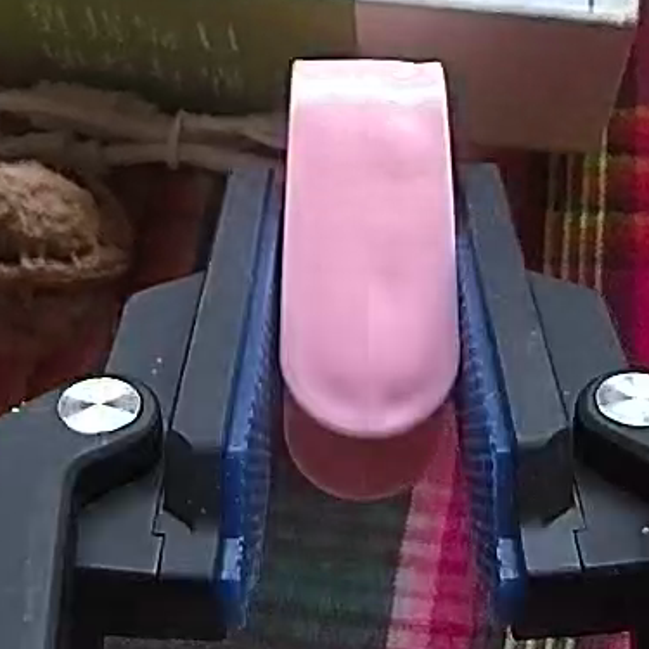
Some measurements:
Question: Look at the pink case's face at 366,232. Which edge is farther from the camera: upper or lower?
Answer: Upper.

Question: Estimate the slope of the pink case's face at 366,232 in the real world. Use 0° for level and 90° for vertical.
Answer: 5°.

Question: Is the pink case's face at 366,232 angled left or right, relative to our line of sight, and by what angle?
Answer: 0°.

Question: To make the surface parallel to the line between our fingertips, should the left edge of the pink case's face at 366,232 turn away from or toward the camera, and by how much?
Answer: Turn it toward the camera by 1°.

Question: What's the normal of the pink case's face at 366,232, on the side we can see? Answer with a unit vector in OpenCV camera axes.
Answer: [-0.03, -0.27, -0.96]

